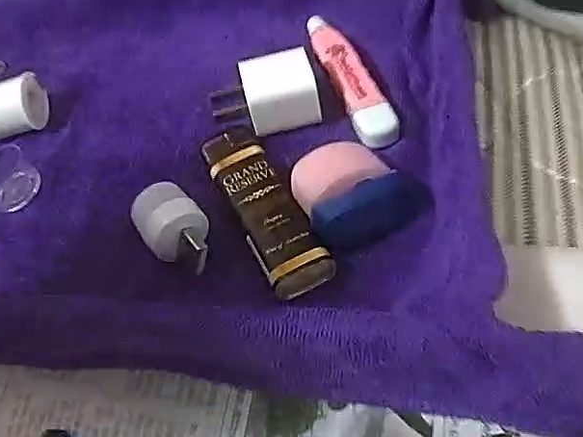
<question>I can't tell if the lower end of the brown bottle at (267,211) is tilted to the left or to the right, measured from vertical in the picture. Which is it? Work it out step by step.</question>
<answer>Ends: lower (311,290); upper (221,132)
Result: Right.</answer>
